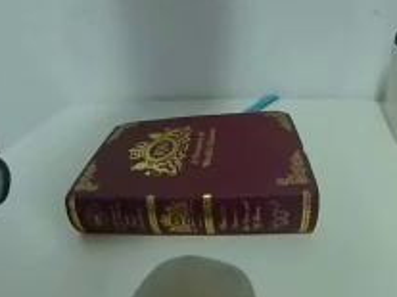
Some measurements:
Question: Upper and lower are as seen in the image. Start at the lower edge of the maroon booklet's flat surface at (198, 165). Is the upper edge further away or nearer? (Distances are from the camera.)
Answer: Further away

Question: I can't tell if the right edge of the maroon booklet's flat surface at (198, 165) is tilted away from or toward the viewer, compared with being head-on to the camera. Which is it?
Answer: Toward

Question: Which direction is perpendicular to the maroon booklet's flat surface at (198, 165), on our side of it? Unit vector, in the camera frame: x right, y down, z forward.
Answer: [-0.13, -0.85, -0.51]

